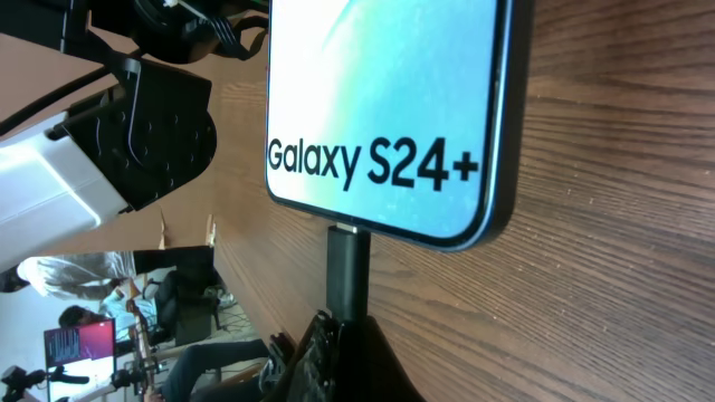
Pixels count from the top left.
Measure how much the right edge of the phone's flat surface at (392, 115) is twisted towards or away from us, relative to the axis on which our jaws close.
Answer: Towards us by 47°
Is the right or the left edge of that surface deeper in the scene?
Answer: The left edge
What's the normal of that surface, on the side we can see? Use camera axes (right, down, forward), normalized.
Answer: [-0.73, 0.02, -0.68]
